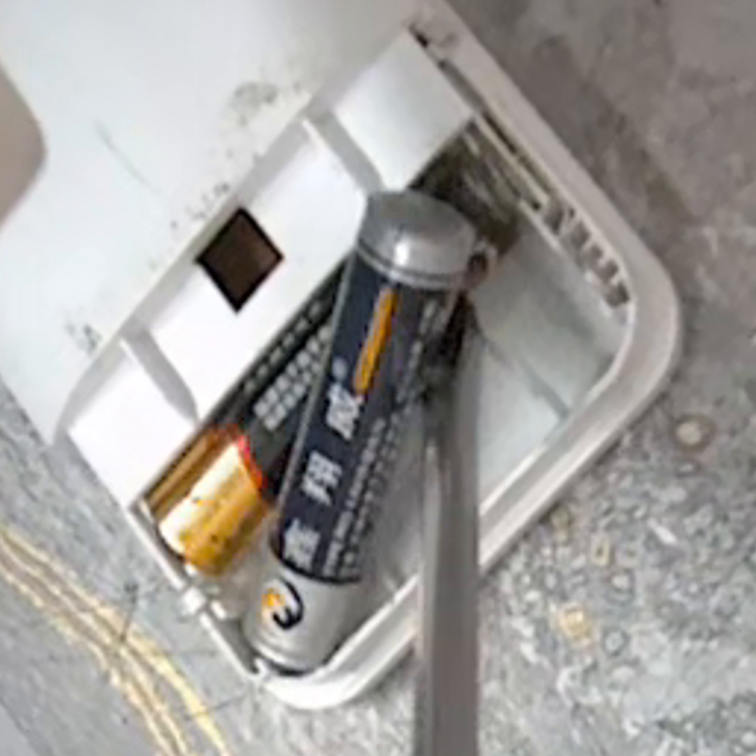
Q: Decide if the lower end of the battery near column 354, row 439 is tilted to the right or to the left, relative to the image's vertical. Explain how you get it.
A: Ends: lower column 285, row 674; upper column 425, row 194
Result: to the left
